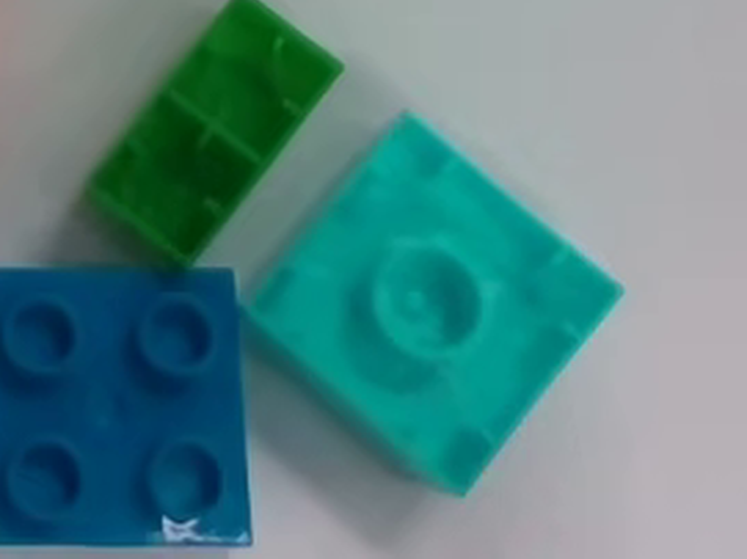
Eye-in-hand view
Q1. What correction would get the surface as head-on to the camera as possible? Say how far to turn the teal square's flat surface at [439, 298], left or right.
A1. Turn it left by 15 degrees

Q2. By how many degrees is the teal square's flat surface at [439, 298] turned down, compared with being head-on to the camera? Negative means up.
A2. -6

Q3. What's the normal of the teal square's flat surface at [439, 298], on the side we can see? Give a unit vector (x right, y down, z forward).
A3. (0.23, -0.11, -0.97)

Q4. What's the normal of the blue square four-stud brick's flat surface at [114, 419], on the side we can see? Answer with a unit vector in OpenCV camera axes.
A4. (0.26, -0.10, -0.96)

